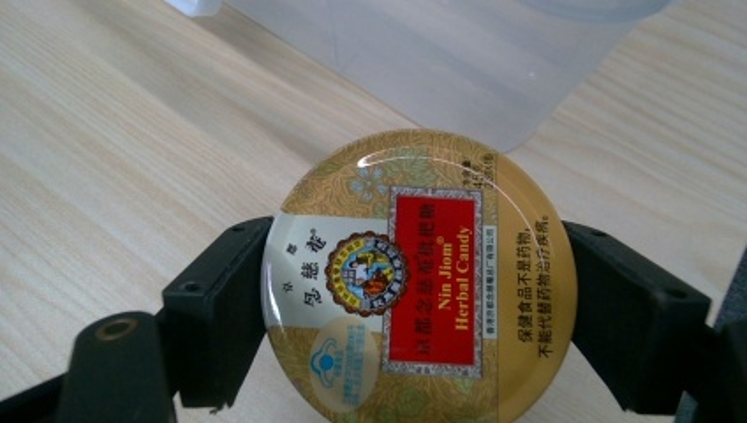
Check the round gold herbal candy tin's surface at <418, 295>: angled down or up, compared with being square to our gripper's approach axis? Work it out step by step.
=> Normal (right, down, forward): [-0.02, -0.18, -0.98]
Fingers: [-0.01, -0.31, 0.95]
Result: up
